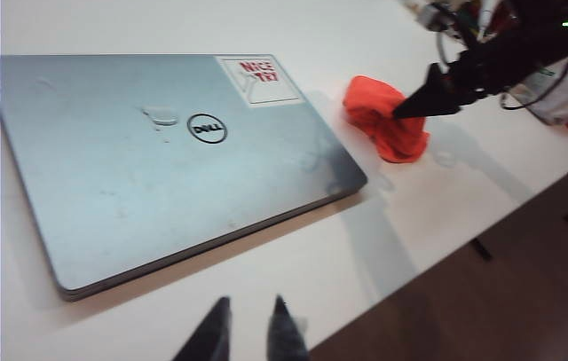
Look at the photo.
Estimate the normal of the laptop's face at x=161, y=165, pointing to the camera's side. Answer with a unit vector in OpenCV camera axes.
(0.42, -0.59, -0.68)
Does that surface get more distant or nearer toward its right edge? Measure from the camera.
More distant.
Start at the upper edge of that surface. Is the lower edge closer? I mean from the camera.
Yes.
